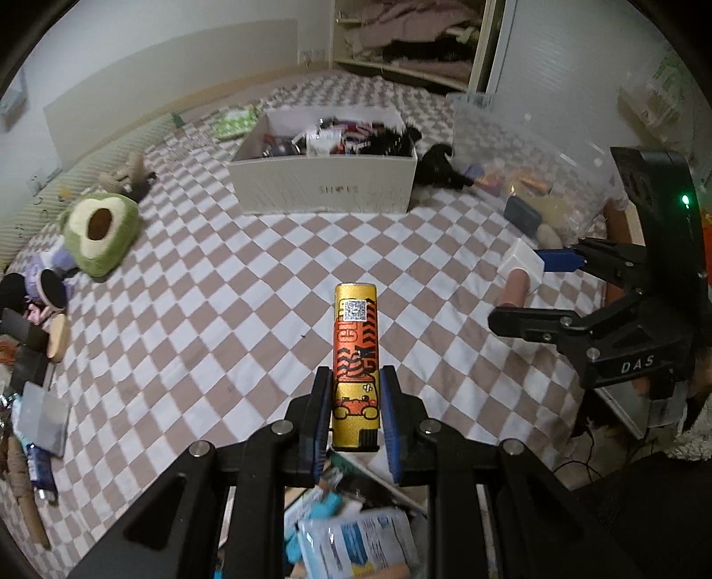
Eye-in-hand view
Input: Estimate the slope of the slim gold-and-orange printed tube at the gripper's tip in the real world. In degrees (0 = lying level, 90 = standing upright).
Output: 7 deg.
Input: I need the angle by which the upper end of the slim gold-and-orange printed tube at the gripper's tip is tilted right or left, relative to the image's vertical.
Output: 0 deg.
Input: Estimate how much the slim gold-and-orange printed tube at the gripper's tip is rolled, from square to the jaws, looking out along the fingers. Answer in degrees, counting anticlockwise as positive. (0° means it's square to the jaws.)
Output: 0
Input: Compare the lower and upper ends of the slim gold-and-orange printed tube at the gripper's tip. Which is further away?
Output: The upper end.
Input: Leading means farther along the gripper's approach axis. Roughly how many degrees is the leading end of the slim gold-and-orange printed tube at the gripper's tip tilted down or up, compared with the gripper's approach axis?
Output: Up by 49 deg.
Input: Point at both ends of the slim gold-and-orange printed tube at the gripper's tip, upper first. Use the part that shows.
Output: (356,283) and (357,452)
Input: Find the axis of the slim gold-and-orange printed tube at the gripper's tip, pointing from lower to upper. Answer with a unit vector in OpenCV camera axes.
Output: [0.00, -0.88, 0.48]
